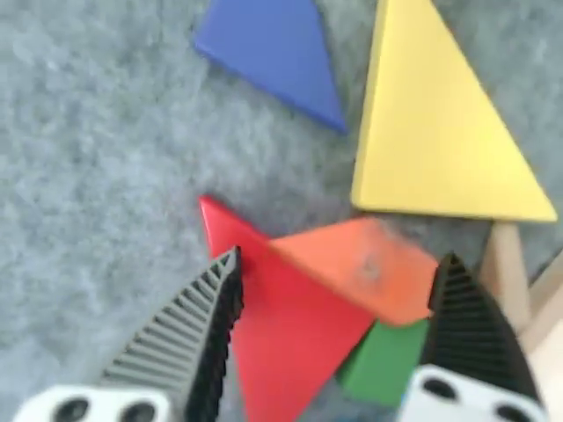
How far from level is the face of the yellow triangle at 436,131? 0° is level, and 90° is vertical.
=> 5 deg
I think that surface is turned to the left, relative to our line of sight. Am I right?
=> no
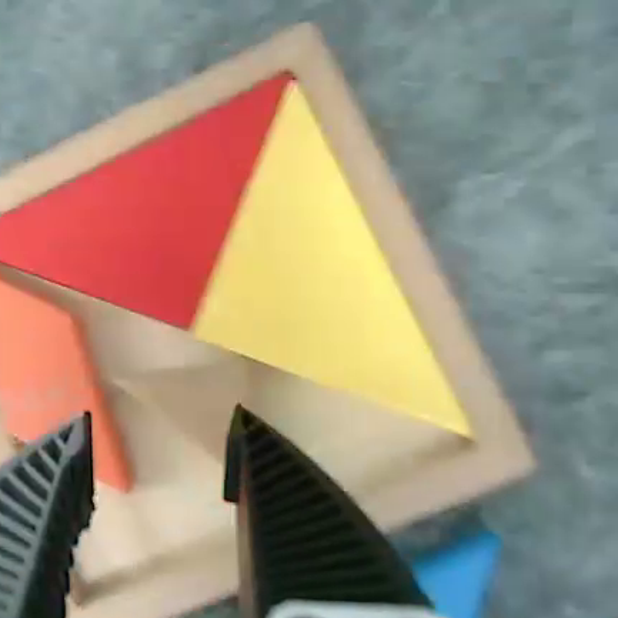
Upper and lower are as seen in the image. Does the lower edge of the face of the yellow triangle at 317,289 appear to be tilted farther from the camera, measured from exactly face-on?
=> no
